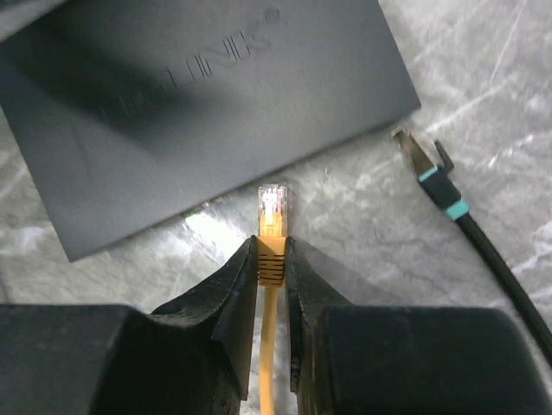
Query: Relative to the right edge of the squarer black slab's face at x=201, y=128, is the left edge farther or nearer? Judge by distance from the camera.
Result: Farther
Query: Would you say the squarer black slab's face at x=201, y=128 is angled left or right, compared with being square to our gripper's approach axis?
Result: Left
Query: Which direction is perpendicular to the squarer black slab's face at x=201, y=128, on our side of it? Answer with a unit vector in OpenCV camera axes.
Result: [-0.14, 0.17, -0.98]
